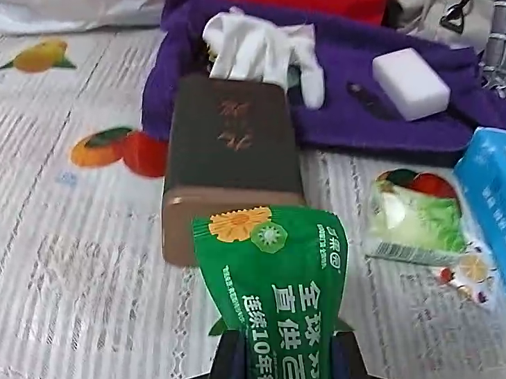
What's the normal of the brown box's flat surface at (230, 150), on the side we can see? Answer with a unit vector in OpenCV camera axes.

[0.14, -0.67, -0.73]

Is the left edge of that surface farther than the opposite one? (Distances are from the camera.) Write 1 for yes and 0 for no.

0

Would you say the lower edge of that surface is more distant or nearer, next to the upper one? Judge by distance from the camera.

nearer

